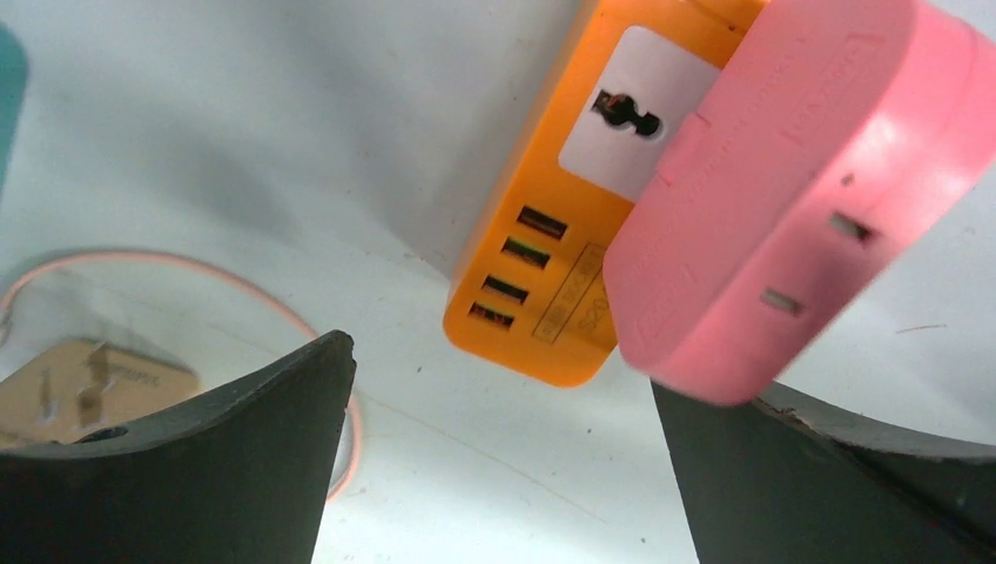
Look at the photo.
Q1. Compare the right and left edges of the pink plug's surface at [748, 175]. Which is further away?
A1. the left edge

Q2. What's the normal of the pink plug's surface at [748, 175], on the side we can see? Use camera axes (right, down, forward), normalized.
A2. x=-0.89, y=-0.41, z=-0.19

